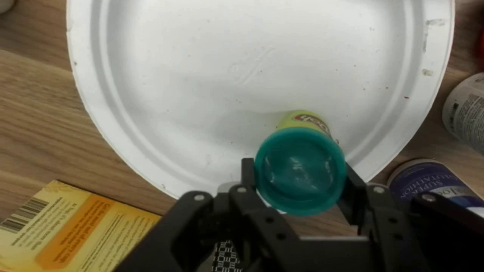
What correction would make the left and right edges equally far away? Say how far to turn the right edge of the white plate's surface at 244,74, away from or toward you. turn it 4° away from me
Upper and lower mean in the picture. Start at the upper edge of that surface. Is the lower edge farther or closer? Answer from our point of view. farther
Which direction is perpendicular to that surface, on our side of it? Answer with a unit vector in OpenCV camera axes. (-0.08, 0.41, -0.91)
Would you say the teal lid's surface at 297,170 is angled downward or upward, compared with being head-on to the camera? down
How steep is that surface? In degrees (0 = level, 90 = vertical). 17°
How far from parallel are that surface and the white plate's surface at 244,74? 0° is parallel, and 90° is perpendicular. 16°
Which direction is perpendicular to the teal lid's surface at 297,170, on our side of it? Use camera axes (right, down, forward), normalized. (-0.15, 0.15, -0.98)
